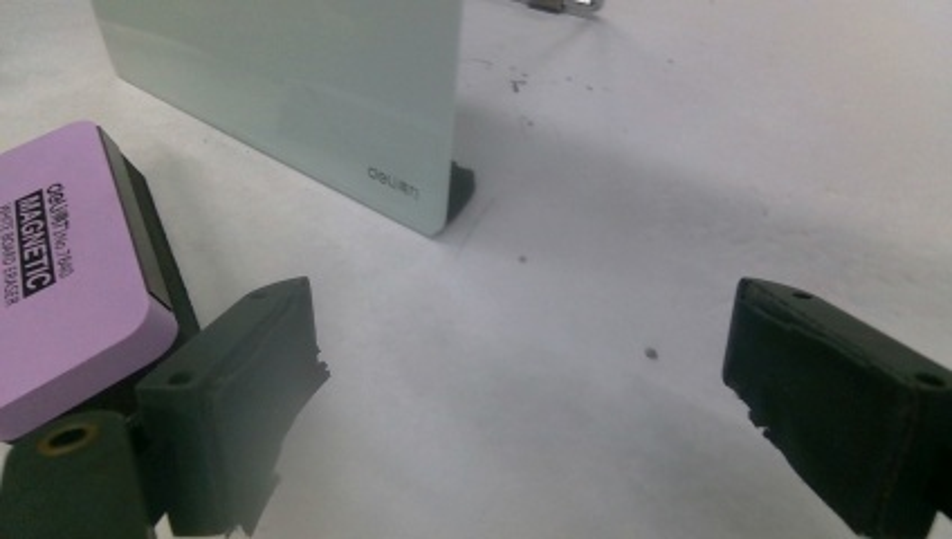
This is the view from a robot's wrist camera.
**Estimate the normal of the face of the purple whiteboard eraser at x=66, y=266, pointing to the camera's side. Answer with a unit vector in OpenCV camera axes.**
x=-0.13, y=-0.56, z=-0.82

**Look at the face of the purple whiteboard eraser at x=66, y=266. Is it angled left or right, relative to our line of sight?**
left

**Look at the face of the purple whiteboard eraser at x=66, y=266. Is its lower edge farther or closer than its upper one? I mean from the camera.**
closer

